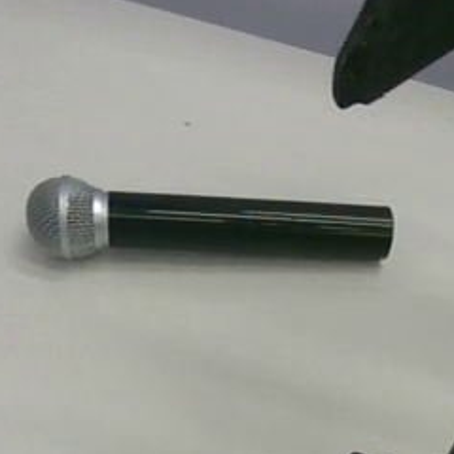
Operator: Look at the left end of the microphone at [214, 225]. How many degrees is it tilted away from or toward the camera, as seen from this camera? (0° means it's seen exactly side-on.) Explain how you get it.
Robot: Ends: left [27, 219]; right [392, 232]
Axis, right to left (right, down, forward): (-1.00, -0.03, -0.10)
Result: 5° toward the camera
